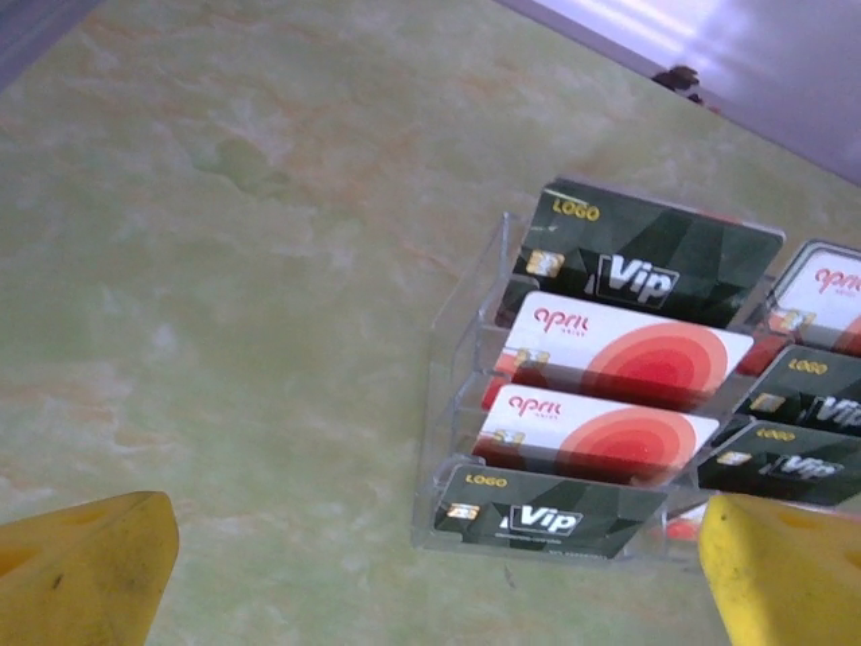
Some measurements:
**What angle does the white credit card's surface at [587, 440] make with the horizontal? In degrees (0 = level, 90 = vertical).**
60 degrees.

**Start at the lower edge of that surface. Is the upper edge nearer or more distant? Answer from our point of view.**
Nearer.

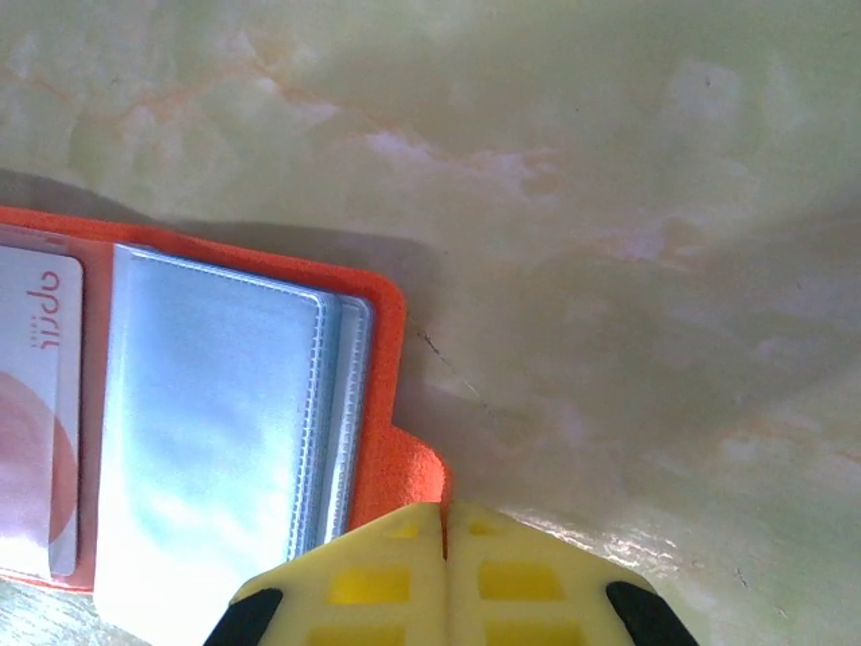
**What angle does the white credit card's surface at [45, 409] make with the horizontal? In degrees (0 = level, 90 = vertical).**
11 degrees.

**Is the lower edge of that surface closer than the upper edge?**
No.

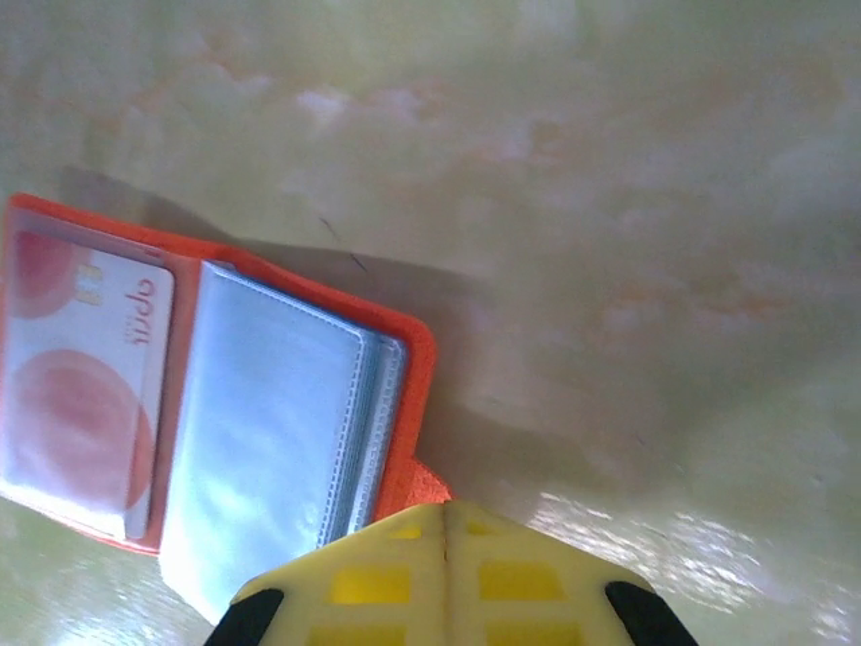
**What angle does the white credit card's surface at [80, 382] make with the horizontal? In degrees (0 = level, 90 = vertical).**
8 degrees.

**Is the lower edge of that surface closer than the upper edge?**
No.

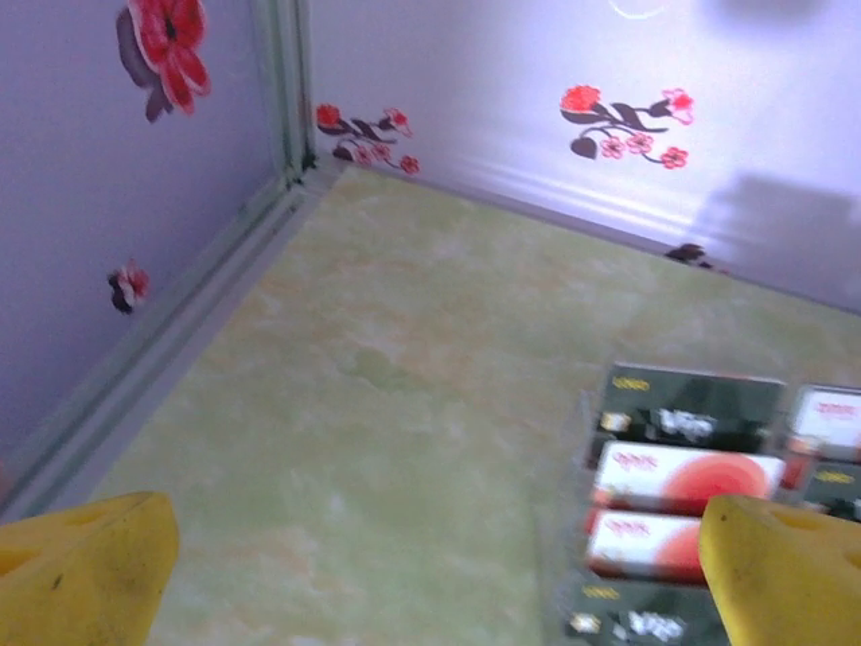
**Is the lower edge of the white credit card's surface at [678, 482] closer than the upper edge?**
No.

